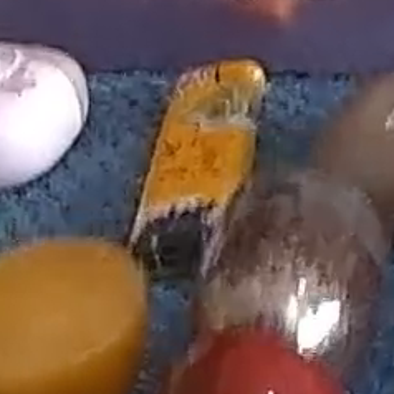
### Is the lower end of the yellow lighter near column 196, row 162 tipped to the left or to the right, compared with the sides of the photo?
left

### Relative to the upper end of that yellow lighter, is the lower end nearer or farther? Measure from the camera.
nearer

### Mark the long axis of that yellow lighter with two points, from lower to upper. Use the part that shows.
column 157, row 272 and column 239, row 54

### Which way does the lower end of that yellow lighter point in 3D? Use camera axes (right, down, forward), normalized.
x=-0.19, y=0.53, z=-0.83

